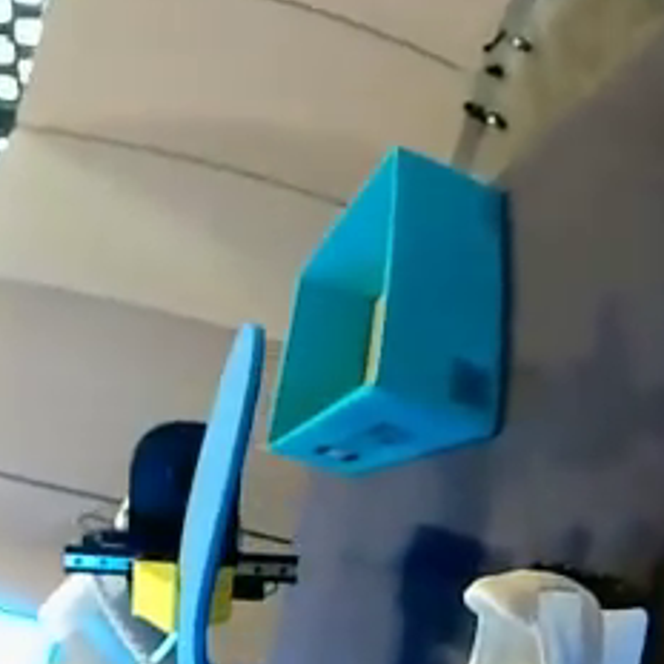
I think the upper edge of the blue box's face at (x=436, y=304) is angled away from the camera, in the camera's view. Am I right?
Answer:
Yes.
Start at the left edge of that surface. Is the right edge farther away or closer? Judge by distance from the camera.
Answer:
Farther away.
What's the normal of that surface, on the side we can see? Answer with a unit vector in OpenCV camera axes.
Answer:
[0.37, -0.33, -0.87]
